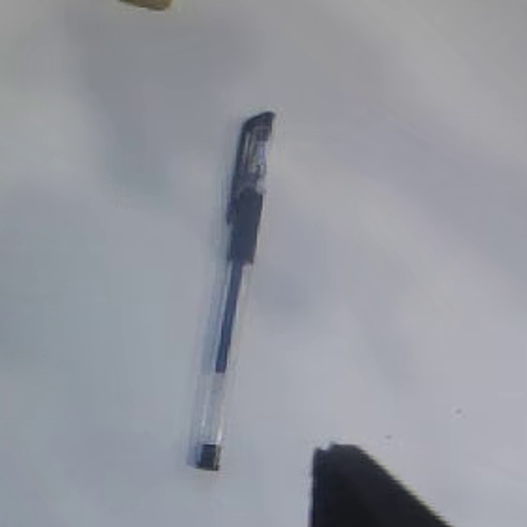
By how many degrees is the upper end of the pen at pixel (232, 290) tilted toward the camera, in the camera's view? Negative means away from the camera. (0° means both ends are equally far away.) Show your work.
Ends: upper (260, 111); lower (205, 470)
Axis, lower to upper (right, down, forward): [0.13, -0.94, 0.32]
Result: -18
